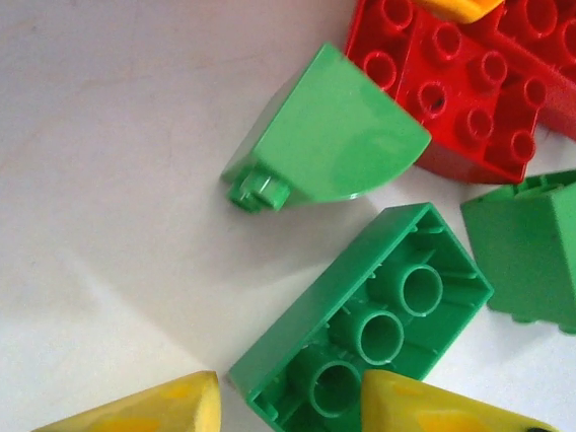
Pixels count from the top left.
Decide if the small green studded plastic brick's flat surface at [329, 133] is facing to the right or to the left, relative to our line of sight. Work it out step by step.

Normal (right, down, forward): [0.34, -0.05, -0.94]
Result: to the right

